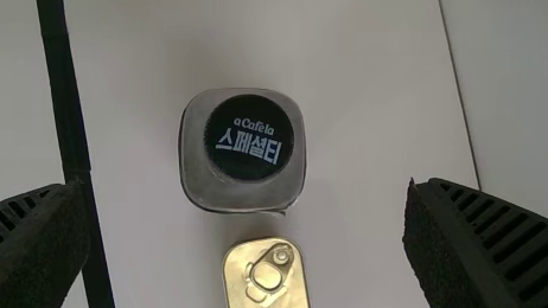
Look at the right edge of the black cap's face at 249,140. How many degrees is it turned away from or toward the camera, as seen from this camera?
2° away
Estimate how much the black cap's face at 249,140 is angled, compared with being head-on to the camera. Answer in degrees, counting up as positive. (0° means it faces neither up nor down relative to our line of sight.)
7
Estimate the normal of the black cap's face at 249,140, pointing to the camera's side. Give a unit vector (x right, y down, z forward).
(0.09, -0.09, -0.99)
